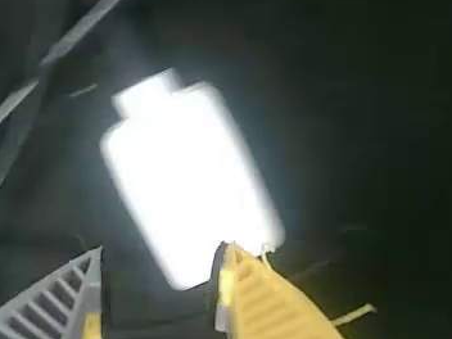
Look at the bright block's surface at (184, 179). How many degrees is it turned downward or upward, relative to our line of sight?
20 degrees down.
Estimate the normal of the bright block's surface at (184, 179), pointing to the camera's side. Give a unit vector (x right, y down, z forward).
x=0.09, y=0.33, z=-0.94
